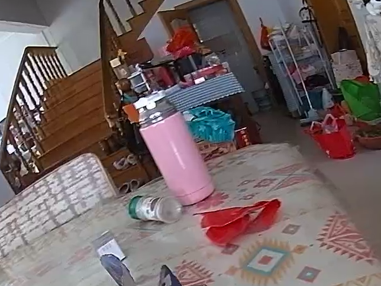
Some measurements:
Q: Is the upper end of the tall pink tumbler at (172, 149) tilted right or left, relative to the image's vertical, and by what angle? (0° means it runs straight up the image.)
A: 27 deg left.
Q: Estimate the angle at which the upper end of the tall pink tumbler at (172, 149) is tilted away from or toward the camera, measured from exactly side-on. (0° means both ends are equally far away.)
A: 8 deg toward.
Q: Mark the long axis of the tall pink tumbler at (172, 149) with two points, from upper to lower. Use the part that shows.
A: (145, 97) and (198, 201)
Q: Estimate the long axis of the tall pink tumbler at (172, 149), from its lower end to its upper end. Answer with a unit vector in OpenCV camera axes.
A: [-0.42, -0.90, -0.14]
